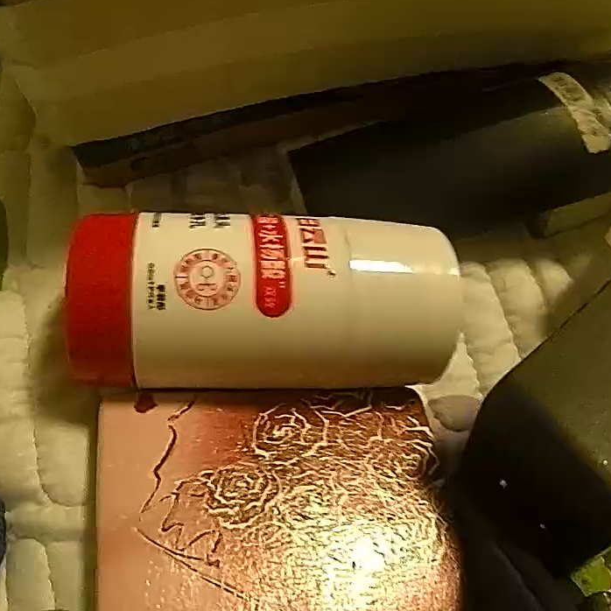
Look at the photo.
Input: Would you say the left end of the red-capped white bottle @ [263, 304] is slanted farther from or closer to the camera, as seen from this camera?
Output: Closer.
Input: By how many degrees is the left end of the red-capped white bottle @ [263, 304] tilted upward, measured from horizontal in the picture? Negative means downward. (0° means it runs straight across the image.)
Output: -2
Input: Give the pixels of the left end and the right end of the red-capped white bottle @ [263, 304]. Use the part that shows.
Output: [65, 312] and [460, 299]
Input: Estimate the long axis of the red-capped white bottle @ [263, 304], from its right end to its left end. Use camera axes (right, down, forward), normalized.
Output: x=-0.98, y=0.03, z=-0.20
